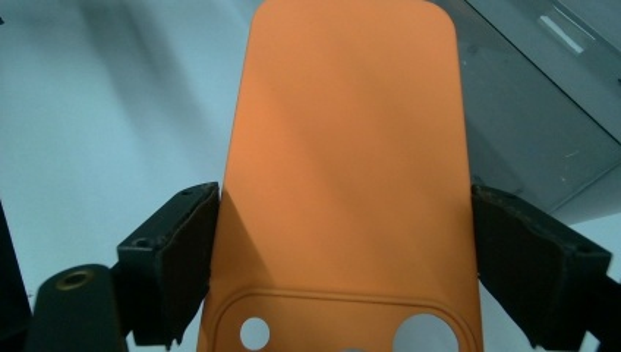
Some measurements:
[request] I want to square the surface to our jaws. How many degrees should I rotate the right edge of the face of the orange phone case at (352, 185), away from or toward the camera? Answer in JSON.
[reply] {"turn": "none", "degrees": 0}
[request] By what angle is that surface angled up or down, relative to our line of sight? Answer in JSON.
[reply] {"direction": "up", "degrees": 13}
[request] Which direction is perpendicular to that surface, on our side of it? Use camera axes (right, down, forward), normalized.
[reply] [0.00, -0.25, -0.97]
